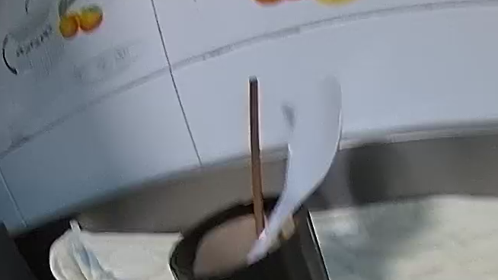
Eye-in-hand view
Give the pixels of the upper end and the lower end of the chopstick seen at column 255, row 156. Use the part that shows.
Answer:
column 254, row 77 and column 260, row 235
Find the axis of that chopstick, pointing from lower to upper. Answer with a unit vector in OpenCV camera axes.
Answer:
[-0.06, -0.90, 0.42]
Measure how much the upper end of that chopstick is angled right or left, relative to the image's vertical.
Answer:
Left by 2°
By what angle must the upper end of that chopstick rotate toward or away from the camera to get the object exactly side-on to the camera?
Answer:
Turn it toward the camera by 24°
